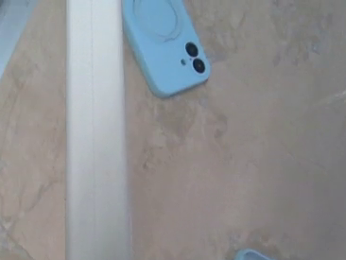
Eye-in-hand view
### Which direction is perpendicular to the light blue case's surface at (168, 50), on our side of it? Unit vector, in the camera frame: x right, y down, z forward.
(0.53, -0.29, -0.80)

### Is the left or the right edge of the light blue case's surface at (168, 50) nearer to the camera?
left

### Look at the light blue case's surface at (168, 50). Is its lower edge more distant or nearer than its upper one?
nearer

